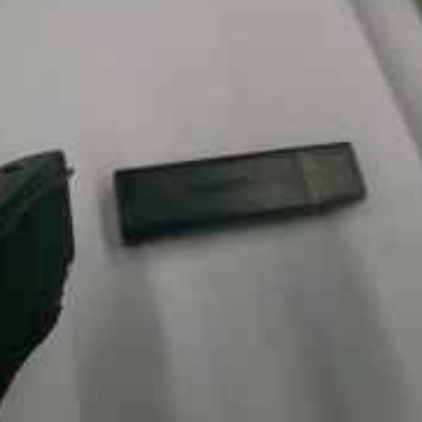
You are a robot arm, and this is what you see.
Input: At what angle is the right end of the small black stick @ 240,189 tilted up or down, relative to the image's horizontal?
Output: Up by 8°.
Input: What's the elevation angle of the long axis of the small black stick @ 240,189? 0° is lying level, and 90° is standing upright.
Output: 2°.
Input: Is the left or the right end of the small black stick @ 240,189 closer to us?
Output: The left end.
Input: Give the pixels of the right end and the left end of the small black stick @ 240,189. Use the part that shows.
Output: 362,171 and 117,206
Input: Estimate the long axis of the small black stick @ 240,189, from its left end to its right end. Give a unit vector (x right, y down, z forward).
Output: [0.98, -0.15, 0.15]
